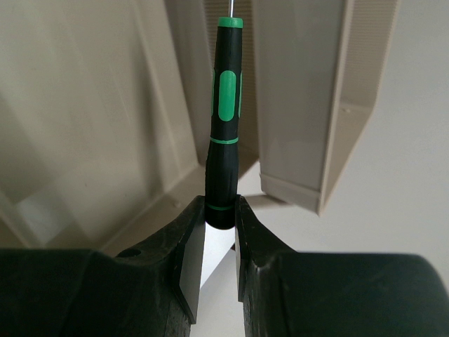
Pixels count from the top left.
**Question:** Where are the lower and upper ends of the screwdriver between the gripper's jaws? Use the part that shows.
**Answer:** <219, 229> and <232, 0>

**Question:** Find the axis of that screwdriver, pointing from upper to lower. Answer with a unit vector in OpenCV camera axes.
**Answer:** (-0.06, 0.94, 0.34)

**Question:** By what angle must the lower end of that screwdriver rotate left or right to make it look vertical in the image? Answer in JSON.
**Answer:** {"turn": "right", "degrees": 3}

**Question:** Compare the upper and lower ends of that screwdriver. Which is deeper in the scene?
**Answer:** lower

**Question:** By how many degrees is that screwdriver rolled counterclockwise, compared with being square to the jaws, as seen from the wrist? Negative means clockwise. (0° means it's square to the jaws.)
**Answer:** -4

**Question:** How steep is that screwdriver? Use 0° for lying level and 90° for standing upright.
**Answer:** 2°

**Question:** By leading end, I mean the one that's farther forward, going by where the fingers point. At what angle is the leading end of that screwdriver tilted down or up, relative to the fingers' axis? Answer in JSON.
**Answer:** {"direction": "up", "degrees": 60}

